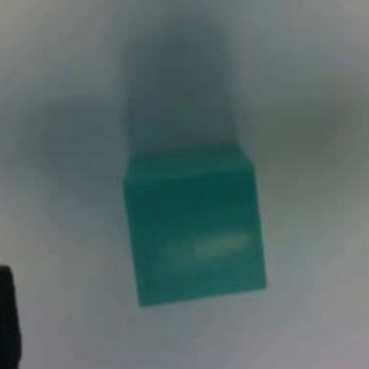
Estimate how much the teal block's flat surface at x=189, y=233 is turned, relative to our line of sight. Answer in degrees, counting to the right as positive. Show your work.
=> Normal (right, down, forward): (0.04, 0.20, -0.98)
Result: 3
